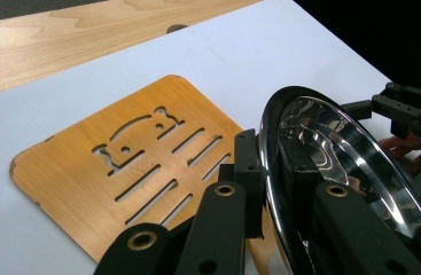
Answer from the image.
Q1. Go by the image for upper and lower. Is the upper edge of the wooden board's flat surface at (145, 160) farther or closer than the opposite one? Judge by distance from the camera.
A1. farther

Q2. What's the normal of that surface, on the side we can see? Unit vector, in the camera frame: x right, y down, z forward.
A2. (0.30, -0.53, -0.80)

